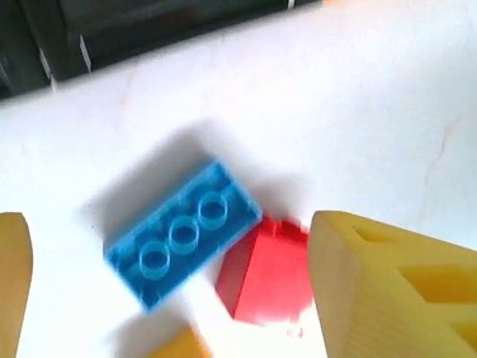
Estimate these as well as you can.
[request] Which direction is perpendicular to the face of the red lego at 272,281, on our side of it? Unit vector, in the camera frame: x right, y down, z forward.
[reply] x=0.28, y=0.18, z=-0.94
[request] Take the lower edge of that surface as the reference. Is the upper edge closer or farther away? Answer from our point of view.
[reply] Closer
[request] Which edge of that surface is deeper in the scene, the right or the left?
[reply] Right
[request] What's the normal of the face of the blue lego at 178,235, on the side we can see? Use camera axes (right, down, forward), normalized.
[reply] x=0.22, y=0.09, z=-0.97
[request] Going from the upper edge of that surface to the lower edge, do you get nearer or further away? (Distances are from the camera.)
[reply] Further away
